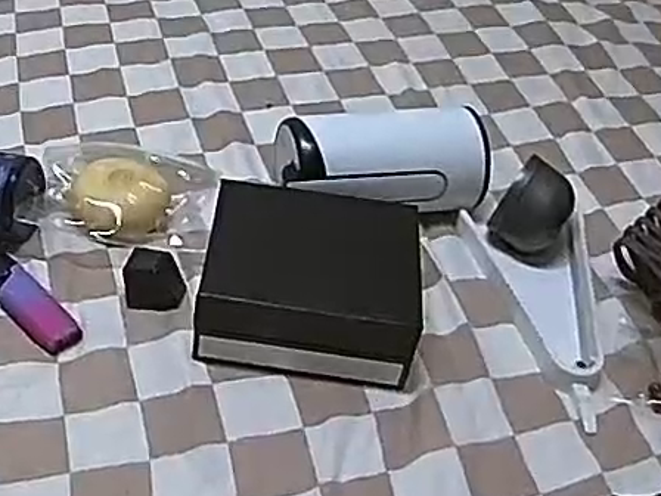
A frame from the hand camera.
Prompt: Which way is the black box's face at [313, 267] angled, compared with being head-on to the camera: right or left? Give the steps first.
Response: Normal (right, down, forward): [0.14, -0.72, -0.68]
Result: right

